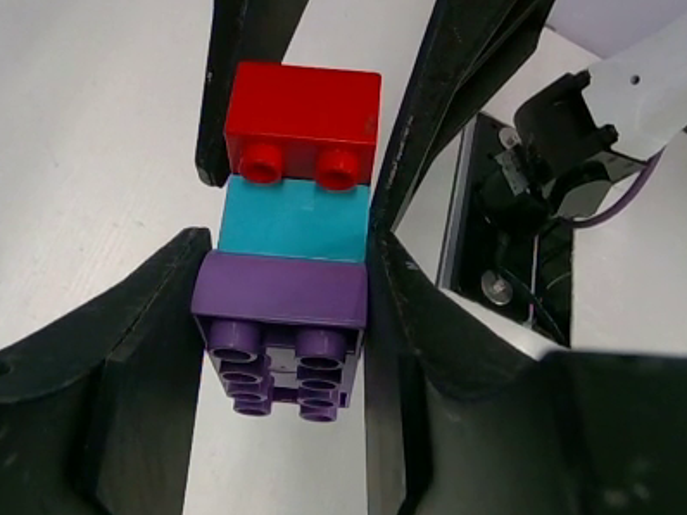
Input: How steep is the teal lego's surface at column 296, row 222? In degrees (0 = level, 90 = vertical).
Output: 26 deg
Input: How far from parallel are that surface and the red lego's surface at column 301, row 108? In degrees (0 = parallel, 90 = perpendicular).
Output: 9 deg
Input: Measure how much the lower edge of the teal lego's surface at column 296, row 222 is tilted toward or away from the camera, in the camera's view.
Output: Toward by 16 deg
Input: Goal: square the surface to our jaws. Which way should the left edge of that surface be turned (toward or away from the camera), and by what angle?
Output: 0 deg
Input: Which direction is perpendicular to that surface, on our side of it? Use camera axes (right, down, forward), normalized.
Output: (0.05, -0.22, -0.97)
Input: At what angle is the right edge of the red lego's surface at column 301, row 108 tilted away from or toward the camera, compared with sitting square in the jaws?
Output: 0 deg
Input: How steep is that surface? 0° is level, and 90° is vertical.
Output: 24 deg
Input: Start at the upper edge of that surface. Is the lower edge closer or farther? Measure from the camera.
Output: Closer
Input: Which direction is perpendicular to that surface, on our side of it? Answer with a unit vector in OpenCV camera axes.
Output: (0.04, -0.38, -0.92)
